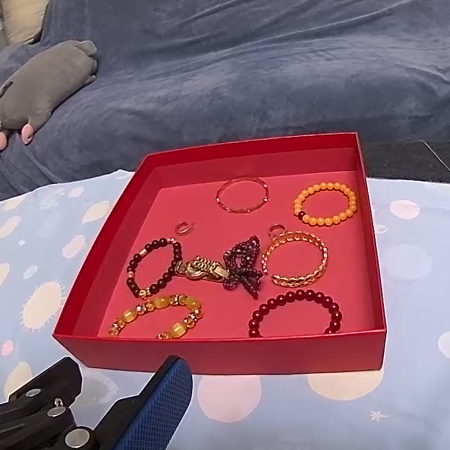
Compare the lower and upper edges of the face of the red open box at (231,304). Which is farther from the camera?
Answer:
The upper edge
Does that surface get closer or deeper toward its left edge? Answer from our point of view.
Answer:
Deeper
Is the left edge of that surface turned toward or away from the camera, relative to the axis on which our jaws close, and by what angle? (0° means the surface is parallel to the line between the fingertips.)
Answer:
Away from the camera by 3°
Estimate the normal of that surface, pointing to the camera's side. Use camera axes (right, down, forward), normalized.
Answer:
(-0.25, -0.74, -0.62)
